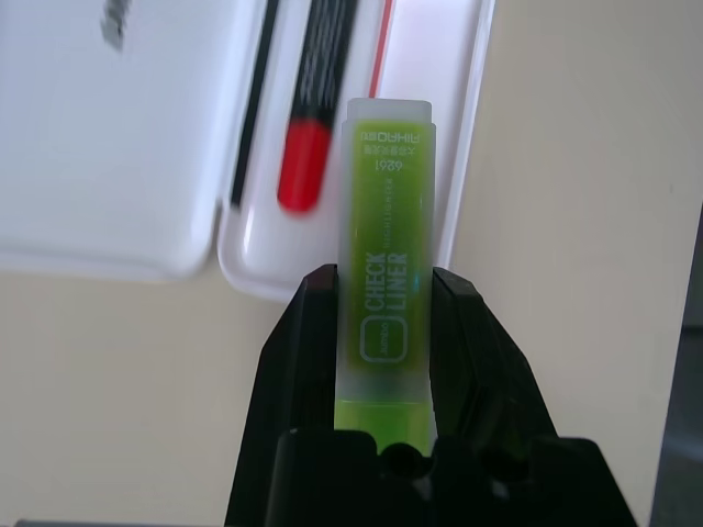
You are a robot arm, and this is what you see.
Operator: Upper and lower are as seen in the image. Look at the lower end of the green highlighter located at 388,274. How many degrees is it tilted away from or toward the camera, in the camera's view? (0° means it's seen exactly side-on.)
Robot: 1 degree toward the camera
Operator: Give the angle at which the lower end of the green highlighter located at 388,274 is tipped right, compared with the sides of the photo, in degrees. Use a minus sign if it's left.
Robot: -2
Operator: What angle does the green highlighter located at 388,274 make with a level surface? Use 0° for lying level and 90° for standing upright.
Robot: 2 degrees
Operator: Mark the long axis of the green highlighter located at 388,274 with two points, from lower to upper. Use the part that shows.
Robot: 382,452 and 392,99
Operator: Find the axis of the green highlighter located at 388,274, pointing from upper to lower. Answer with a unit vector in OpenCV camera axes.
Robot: x=-0.03, y=1.00, z=-0.03
